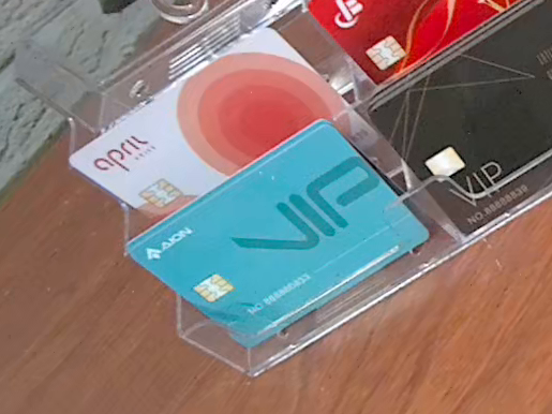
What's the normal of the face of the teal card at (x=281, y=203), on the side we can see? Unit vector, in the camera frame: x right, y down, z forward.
[-0.21, 0.56, -0.80]
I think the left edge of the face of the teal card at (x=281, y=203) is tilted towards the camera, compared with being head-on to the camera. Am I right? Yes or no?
no
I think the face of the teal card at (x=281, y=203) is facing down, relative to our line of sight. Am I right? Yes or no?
yes
